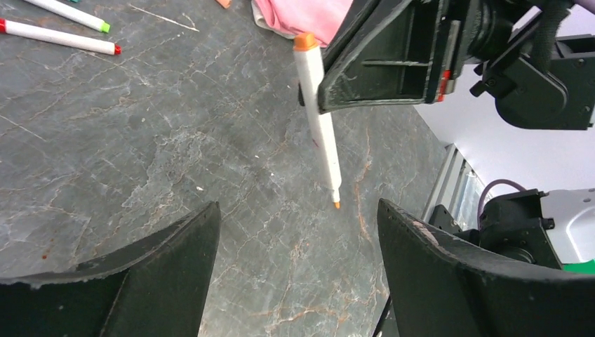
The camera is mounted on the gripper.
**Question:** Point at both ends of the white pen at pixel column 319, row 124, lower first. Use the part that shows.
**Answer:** column 338, row 208 and column 300, row 33

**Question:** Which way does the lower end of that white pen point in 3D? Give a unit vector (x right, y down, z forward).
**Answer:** x=0.23, y=0.83, z=0.51

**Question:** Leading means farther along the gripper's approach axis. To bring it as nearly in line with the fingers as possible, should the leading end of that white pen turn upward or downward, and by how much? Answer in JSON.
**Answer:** {"turn": "down", "degrees": 72}

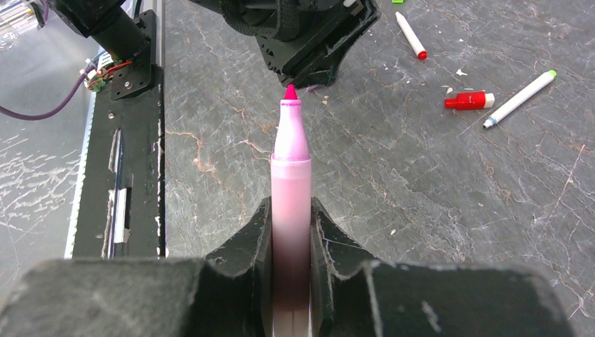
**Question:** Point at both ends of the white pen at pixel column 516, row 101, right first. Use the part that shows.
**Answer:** column 555, row 71 and column 483, row 127

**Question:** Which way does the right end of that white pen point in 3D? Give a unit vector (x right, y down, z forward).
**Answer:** x=0.79, y=-0.60, z=0.05

